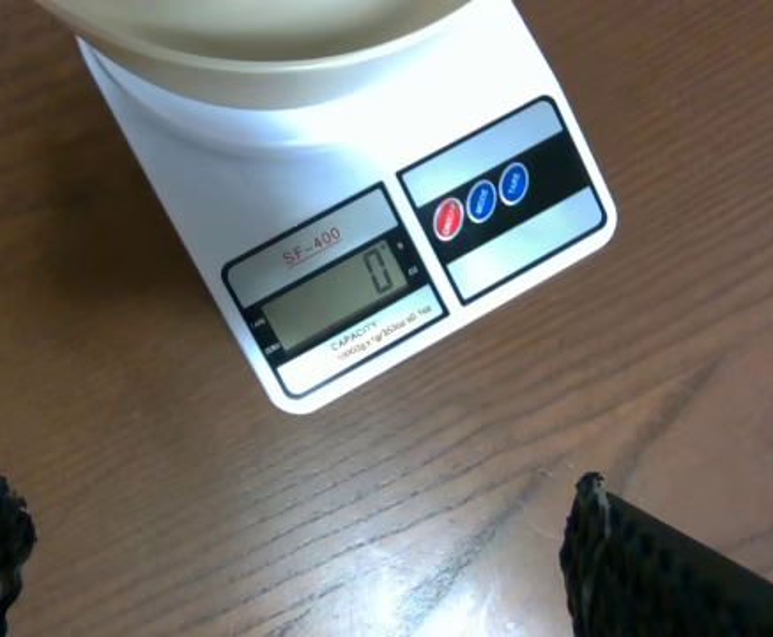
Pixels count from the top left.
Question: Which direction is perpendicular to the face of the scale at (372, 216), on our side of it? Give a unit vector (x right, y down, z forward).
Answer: [0.25, 0.02, -0.97]

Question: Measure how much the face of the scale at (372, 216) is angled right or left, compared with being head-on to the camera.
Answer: Right by 13°

